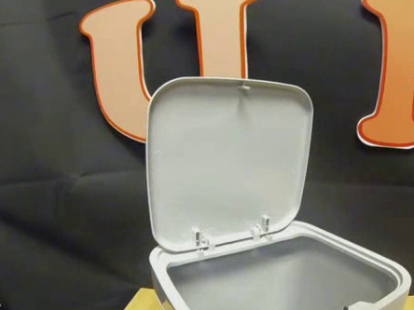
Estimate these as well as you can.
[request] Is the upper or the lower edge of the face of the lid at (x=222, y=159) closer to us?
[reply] upper
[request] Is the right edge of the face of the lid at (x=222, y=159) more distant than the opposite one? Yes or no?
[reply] yes
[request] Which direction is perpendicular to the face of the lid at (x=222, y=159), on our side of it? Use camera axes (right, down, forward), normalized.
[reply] x=0.44, y=0.18, z=-0.88
